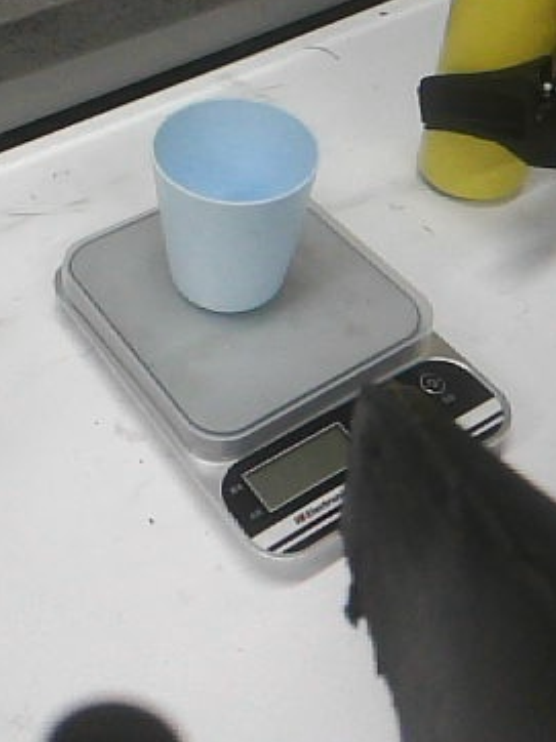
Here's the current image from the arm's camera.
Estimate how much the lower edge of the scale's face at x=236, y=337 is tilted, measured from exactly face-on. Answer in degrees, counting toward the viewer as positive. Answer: 40
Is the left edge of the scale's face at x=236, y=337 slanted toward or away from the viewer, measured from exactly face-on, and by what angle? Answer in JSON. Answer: {"direction": "toward", "degrees": 4}
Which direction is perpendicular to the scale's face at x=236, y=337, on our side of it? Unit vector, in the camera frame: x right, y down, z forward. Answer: x=0.09, y=-0.61, z=-0.78
